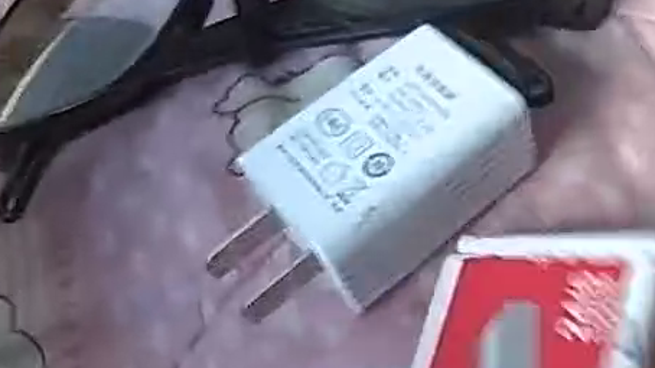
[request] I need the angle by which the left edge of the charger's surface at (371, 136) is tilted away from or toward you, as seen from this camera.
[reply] 16 deg away
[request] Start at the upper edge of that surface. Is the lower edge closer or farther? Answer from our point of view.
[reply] Closer
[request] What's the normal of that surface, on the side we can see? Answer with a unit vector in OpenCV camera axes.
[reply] x=-0.27, y=-0.55, z=-0.79
